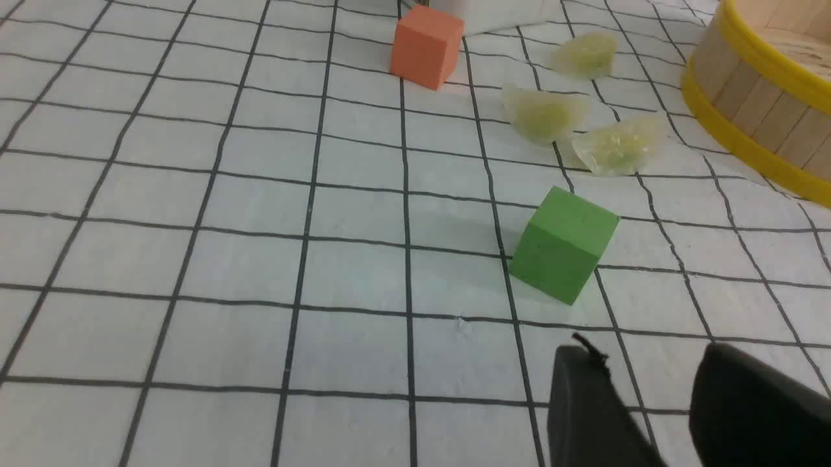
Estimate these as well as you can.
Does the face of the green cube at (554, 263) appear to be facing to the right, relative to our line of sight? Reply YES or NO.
NO
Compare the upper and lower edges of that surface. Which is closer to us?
The upper edge.
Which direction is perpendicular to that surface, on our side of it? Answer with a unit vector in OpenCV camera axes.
(-0.50, 0.52, -0.69)
